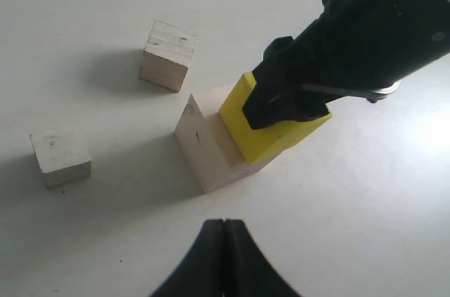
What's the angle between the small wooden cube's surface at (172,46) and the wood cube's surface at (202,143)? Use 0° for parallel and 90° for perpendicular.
89 deg
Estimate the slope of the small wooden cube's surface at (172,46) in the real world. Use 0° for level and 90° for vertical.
0 deg
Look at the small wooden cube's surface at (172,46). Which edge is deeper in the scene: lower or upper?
upper
